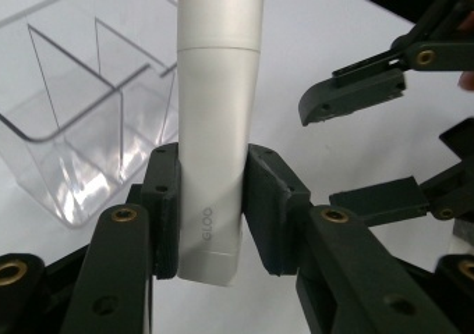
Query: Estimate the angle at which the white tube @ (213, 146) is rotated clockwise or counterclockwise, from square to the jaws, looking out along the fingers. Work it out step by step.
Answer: Ends: upper (220, 0); lower (207, 284)
Axis, lower to upper (right, down, forward): x=0.06, y=-0.96, z=-0.28
Fingers: x=-0.14, y=-0.32, z=0.94
Result: clockwise by 1°
